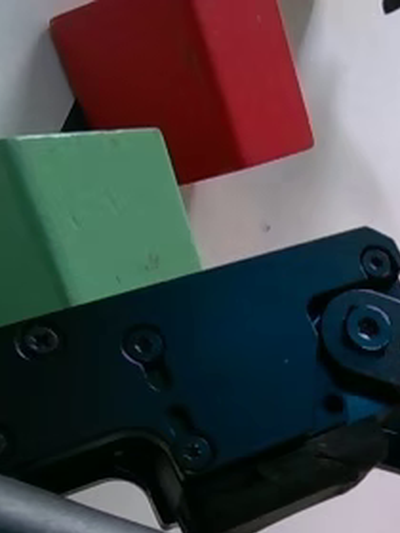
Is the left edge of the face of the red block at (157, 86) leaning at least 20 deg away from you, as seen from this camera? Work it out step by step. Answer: Normal (right, down, forward): [-0.56, 0.28, -0.78]
Result: yes
